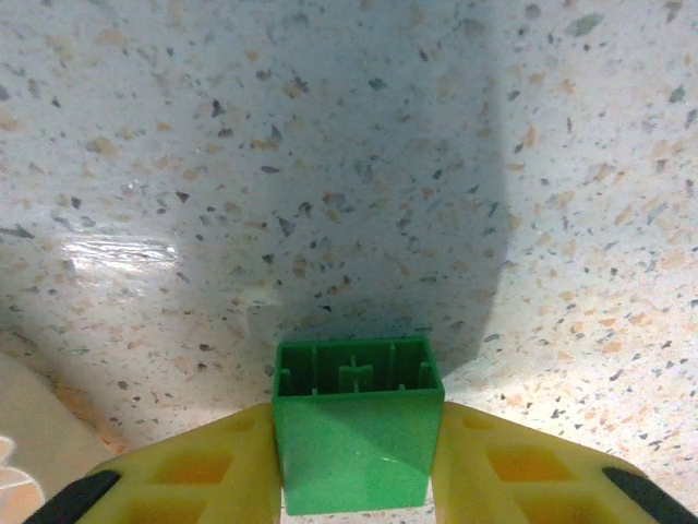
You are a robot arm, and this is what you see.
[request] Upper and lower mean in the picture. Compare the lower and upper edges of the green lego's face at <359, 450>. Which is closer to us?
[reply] the upper edge
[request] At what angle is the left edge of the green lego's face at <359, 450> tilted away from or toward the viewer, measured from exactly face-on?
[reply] 5° toward the viewer
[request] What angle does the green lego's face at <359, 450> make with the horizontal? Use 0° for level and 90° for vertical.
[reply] 6°
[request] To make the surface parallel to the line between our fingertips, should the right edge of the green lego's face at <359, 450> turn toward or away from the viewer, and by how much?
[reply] turn it 3° toward the viewer
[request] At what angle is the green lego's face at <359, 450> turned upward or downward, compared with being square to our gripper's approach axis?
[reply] 1° downward
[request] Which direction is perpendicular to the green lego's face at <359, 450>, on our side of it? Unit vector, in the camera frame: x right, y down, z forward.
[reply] [0.04, 0.45, -0.89]
